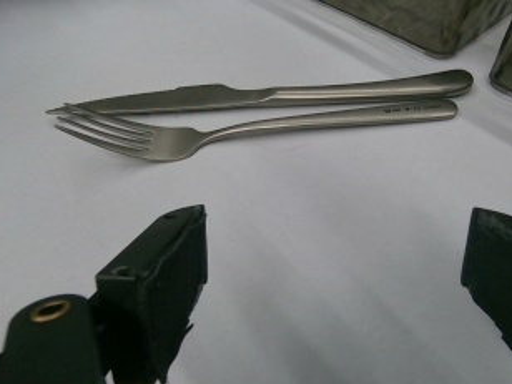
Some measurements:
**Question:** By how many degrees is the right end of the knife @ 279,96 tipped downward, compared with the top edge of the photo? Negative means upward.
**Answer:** -3

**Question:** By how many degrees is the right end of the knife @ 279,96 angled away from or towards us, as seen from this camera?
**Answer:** towards us by 8 degrees

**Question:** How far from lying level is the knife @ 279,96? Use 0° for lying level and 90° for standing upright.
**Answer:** 0 degrees

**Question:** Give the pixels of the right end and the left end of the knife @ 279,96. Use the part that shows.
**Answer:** 472,87 and 79,107

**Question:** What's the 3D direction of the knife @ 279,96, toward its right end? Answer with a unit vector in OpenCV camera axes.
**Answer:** [0.98, -0.03, -0.19]

